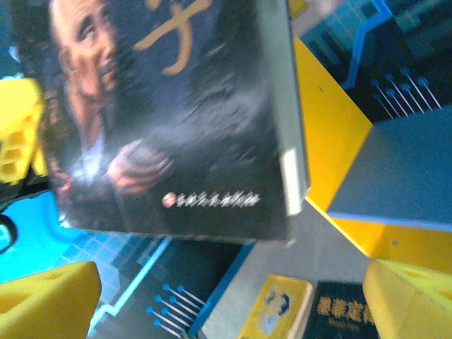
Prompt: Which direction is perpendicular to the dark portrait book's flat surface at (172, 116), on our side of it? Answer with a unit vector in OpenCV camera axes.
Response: [-0.49, 0.19, -0.85]

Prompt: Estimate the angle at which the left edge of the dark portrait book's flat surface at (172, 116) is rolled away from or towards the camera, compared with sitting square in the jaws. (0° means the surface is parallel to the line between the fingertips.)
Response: 29 deg away.

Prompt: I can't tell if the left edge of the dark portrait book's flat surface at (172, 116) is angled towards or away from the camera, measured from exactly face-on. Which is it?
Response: Away.

